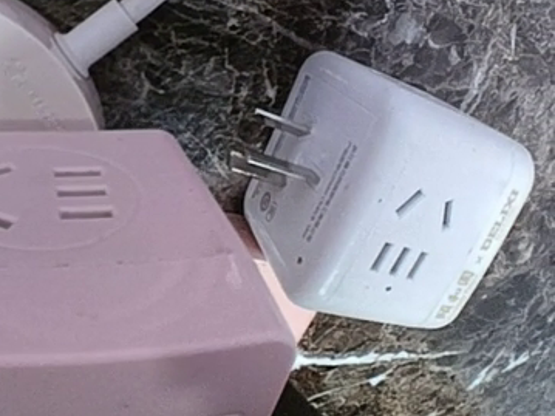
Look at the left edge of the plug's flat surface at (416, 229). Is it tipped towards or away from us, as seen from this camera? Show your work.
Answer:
Normal (right, down, forward): [0.32, 0.46, -0.83]
Result: towards
